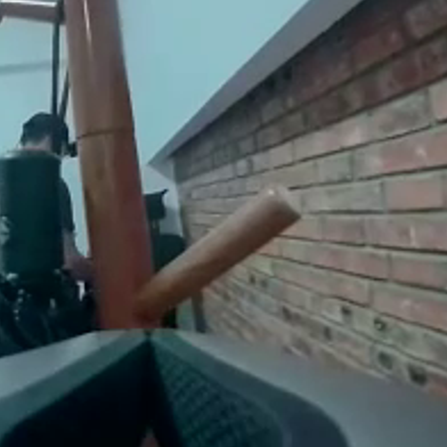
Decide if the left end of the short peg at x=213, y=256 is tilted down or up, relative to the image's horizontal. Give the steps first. Ends: left x=133, y=314; right x=290, y=194
Result: down
